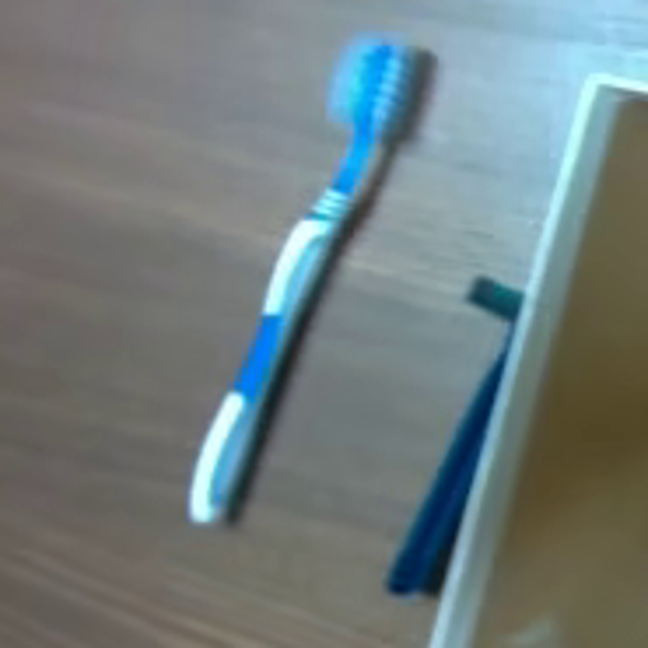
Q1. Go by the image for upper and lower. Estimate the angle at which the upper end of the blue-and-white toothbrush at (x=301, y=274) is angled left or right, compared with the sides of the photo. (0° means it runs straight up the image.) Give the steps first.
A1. Ends: upper (x=402, y=45); lower (x=193, y=522)
Result: 24 degrees right

